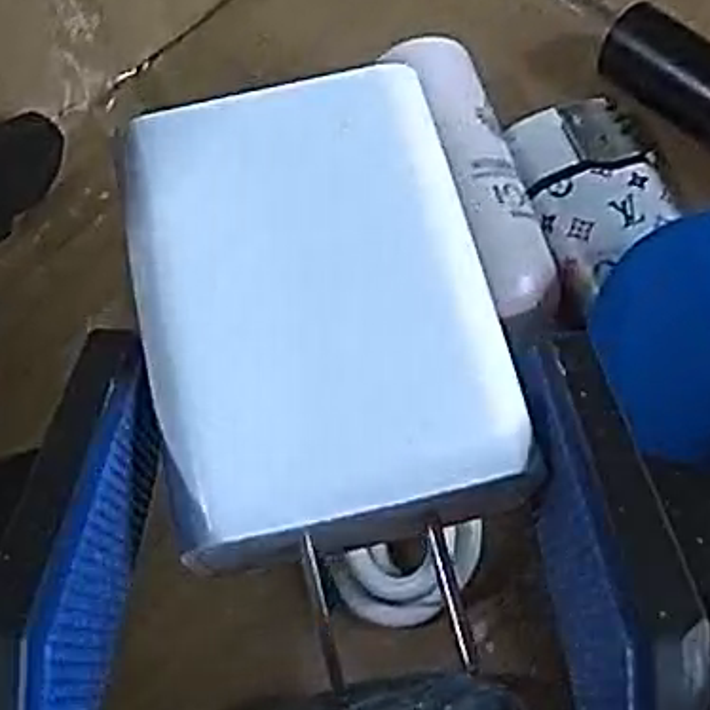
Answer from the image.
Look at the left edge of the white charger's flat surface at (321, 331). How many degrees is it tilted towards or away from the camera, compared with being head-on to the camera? away from the camera by 4 degrees
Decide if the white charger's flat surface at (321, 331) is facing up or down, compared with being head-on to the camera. up
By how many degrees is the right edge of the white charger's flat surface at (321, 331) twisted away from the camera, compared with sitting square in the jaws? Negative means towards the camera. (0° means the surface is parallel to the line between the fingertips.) -3
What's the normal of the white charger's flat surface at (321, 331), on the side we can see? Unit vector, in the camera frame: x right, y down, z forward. x=-0.04, y=-0.21, z=-0.98
